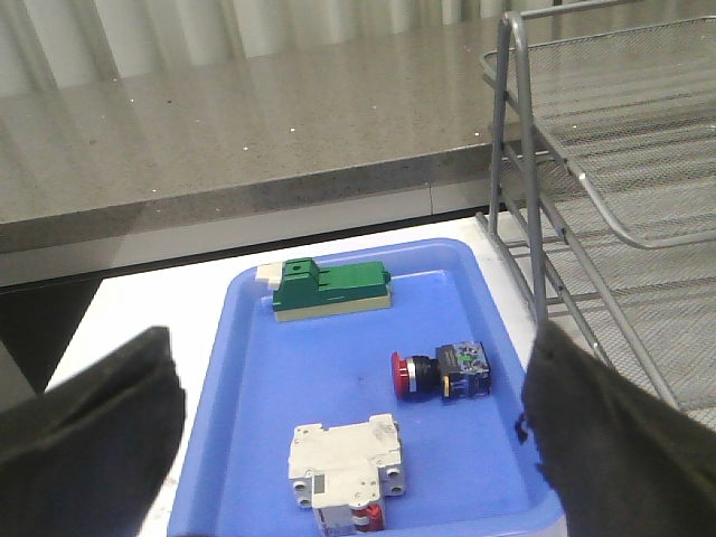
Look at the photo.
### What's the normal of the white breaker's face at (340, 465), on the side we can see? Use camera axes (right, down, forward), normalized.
[-0.14, -0.80, -0.58]

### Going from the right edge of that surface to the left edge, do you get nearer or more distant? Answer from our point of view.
More distant.

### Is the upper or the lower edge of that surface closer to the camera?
Lower.

